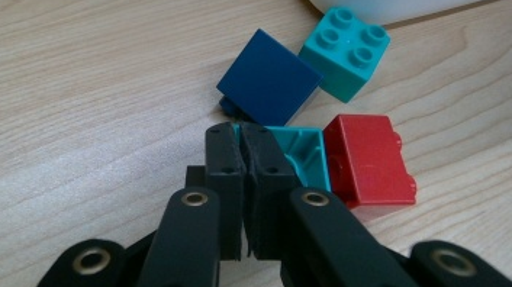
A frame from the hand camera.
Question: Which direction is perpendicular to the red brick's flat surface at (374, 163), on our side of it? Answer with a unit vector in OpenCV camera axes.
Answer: (0.24, -0.41, -0.88)

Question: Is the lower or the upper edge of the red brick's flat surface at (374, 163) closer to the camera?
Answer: The lower edge

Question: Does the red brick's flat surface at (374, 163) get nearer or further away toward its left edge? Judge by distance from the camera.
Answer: Nearer

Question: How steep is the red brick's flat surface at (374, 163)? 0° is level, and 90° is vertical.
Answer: 0°

